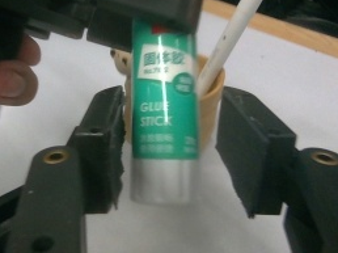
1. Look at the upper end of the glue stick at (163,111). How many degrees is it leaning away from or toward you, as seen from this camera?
Away from me by 6 degrees
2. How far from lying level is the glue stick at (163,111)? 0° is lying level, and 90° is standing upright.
41 degrees
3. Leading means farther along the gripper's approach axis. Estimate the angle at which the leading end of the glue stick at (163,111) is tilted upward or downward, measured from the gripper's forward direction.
Upward by 63 degrees
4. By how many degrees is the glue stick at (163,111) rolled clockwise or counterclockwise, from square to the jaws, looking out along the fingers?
Clockwise by 1 degree
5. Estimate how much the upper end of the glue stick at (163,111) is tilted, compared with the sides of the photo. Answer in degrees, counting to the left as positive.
-1
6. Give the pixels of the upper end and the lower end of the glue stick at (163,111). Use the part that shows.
(164,21) and (161,204)
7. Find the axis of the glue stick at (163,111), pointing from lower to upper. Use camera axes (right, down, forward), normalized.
[0.02, -1.00, 0.04]
